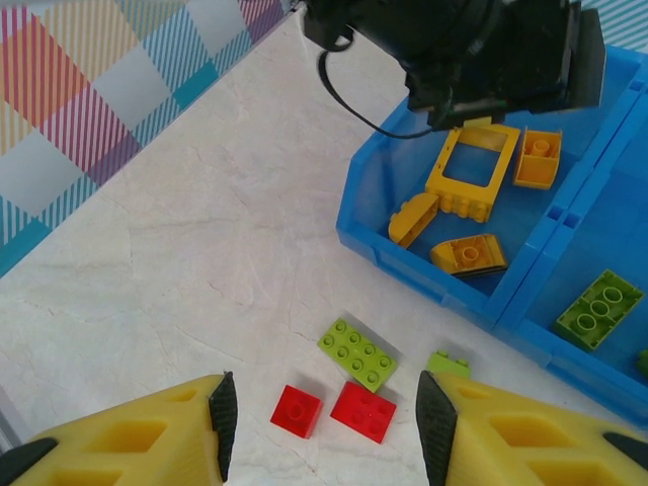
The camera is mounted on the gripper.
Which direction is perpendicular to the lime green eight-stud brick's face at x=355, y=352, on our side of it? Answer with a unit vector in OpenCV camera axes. (-0.20, -0.44, -0.87)
